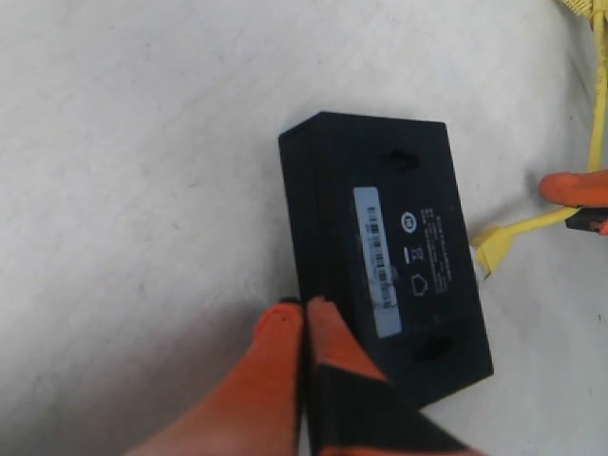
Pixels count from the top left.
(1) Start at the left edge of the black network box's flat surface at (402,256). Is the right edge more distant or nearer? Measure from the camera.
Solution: More distant.
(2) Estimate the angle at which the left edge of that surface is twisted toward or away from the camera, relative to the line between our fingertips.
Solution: Toward the camera by 35°.
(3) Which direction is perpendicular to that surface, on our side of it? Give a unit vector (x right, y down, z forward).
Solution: (0.58, -0.13, -0.80)
